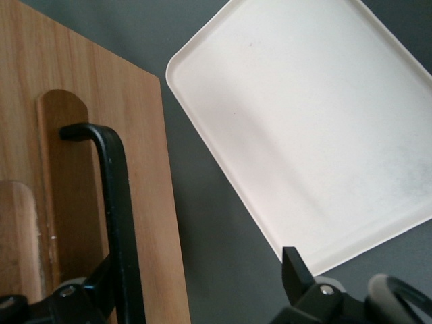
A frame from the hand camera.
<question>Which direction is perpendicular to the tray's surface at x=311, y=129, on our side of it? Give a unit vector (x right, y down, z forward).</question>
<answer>x=-0.38, y=0.01, z=-0.92</answer>
